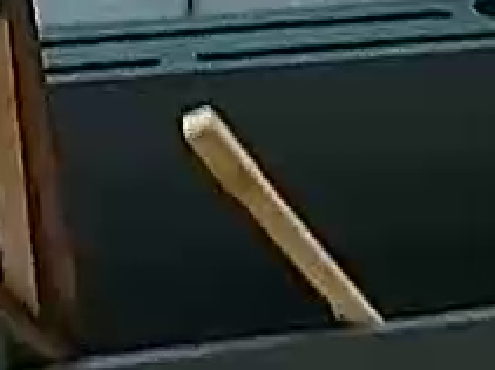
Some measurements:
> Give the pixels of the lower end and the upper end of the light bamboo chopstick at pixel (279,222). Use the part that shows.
(373,331) and (185,113)
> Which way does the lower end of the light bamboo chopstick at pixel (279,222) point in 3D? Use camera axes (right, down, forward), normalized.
[0.48, 0.56, 0.67]
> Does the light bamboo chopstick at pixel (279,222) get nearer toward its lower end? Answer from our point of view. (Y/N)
N
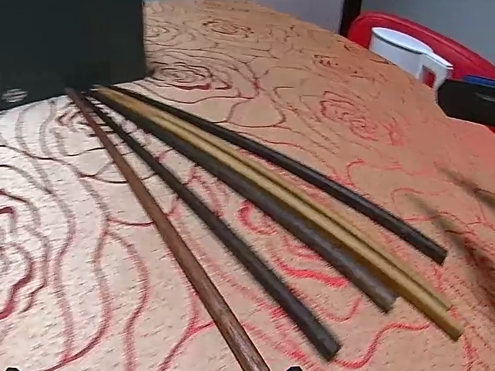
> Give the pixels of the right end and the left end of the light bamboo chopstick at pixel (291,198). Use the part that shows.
(461,335) and (100,87)
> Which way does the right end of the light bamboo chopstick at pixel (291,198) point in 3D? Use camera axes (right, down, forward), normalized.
[0.74, 0.49, -0.45]
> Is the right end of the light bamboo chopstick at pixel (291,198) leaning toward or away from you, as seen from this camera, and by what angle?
Toward by 29 degrees
